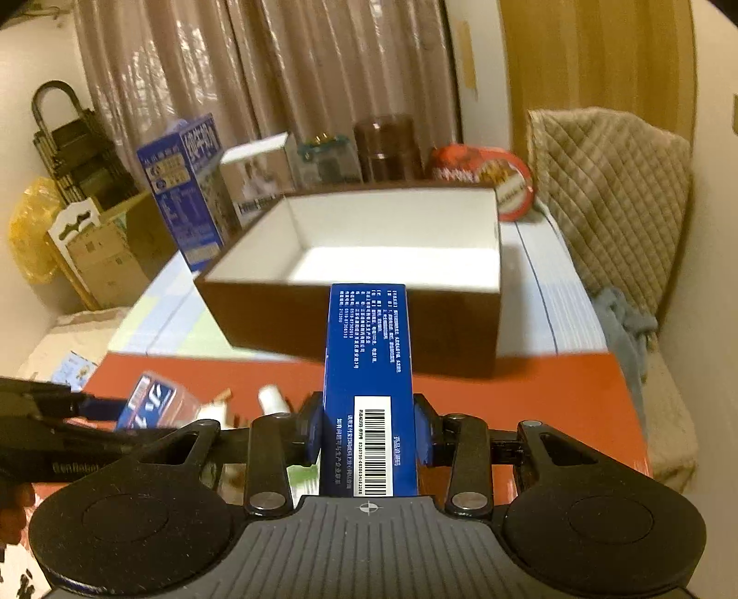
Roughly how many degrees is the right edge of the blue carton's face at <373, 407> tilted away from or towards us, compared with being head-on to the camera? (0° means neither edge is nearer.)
1° away
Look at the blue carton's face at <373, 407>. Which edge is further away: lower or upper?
Upper
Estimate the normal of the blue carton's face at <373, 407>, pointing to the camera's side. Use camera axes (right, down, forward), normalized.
(0.00, -0.64, -0.77)
